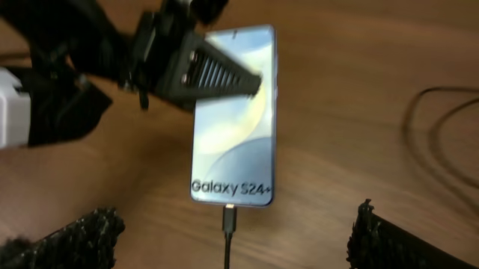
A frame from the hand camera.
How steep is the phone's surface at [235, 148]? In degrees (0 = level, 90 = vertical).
18 degrees.
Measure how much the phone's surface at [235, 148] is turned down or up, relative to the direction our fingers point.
Up by 34 degrees.
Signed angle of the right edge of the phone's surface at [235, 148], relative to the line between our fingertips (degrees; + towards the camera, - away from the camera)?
20
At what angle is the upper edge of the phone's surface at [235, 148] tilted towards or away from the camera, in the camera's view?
Away by 7 degrees.
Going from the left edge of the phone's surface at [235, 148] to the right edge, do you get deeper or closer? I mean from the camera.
Closer.
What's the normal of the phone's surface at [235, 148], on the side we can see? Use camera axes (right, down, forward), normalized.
x=-0.33, y=-0.16, z=-0.93
